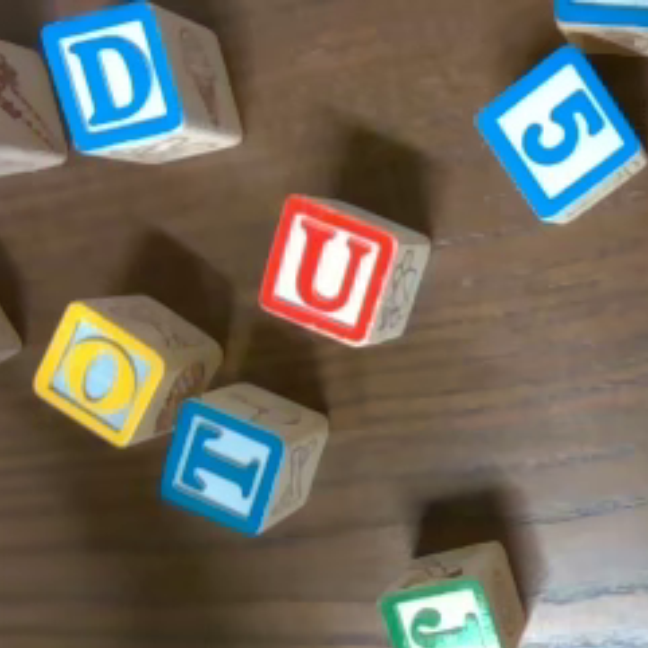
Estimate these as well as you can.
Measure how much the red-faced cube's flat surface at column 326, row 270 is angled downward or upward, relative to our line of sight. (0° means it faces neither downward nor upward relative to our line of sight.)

2 deg down

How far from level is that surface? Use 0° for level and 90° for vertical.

0 deg

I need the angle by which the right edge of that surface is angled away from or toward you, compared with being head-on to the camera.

23 deg toward

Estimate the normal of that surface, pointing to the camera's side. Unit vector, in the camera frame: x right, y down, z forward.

x=-0.40, y=0.08, z=-0.91

